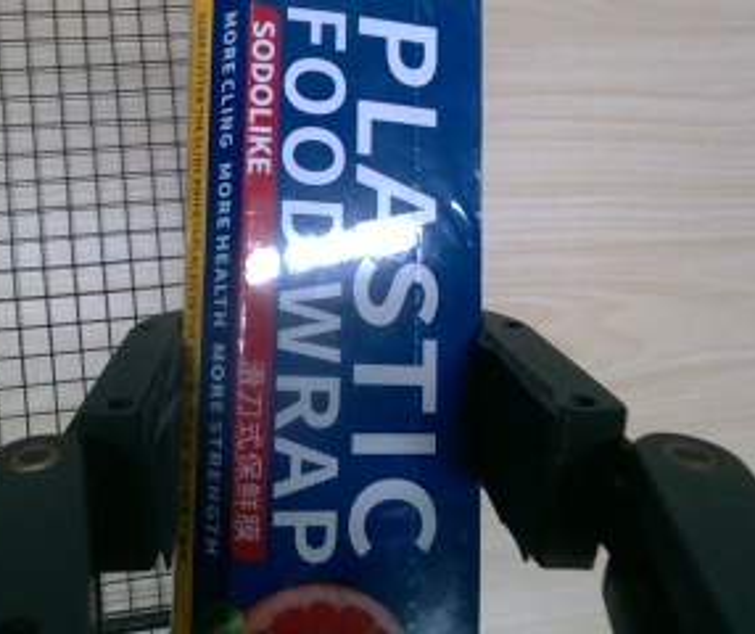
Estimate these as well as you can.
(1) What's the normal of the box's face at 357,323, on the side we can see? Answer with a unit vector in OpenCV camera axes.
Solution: x=0.35, y=-0.11, z=-0.93
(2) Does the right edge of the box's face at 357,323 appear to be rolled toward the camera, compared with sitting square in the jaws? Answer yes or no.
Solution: no
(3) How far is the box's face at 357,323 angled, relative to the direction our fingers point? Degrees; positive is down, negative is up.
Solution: -24
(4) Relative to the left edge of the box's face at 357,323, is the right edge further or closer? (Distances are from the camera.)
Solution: further
